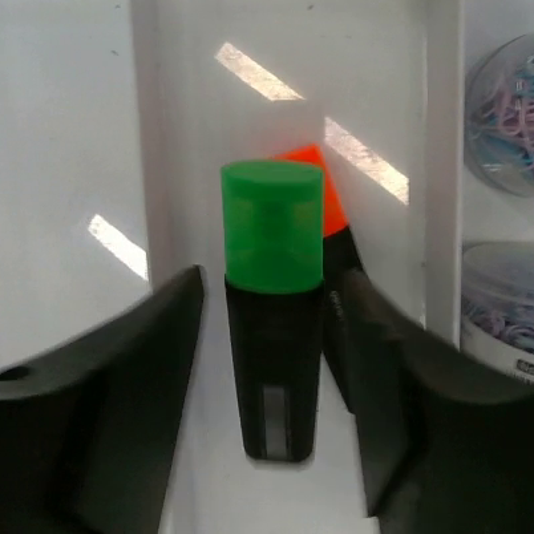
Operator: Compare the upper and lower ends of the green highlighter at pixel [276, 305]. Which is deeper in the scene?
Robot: Lower
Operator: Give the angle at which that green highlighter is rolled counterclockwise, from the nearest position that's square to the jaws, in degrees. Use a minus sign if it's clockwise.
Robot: 0
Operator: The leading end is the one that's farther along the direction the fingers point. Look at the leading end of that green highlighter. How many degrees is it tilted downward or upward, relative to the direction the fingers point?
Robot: Up by 61 degrees
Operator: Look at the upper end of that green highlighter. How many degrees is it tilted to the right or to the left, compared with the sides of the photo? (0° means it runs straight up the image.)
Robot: Left by 1 degree
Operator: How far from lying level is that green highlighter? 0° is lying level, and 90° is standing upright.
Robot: 13 degrees
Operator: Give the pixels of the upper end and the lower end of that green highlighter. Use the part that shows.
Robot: [274, 159] and [278, 462]
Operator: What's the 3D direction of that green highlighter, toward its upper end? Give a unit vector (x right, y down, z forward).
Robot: x=-0.02, y=-0.89, z=-0.45
